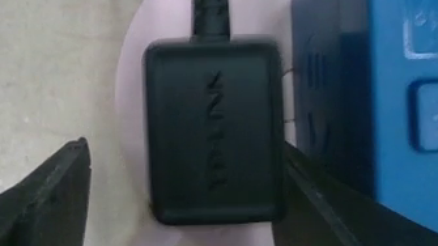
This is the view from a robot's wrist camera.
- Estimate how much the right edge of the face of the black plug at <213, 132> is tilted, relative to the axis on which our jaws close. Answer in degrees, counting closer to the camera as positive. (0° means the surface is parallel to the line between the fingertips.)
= 3
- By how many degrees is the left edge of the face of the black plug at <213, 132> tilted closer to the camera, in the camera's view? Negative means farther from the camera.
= 0
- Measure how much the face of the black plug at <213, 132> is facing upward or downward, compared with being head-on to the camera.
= 1 degree down
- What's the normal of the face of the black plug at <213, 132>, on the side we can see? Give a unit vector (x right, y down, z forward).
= [0.01, 0.00, -1.00]
